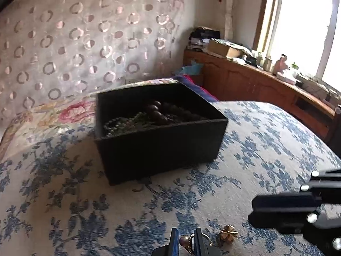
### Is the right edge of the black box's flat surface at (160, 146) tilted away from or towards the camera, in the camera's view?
Away.

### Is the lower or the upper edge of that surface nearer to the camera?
Upper.

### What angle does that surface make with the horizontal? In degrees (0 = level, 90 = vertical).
90 deg.

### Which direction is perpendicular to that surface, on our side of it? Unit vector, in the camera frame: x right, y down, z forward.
x=0.36, y=0.50, z=-0.79

